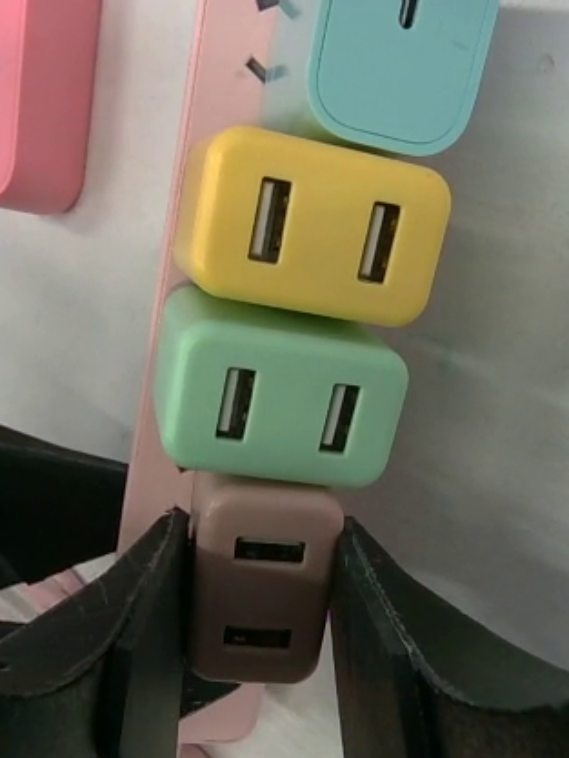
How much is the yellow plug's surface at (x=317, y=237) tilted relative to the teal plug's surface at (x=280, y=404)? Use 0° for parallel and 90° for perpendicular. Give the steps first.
Normal (right, down, forward): (0.13, 0.24, -0.96)
Other normal: (0.12, 0.27, -0.95)
Result: 2 degrees.
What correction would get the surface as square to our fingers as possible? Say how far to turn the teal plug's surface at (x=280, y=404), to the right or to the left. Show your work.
Normal (right, down, forward): (0.12, 0.27, -0.95)
Fingers: (-0.01, -0.70, 0.71)
Result: Turn it 7 degrees left.
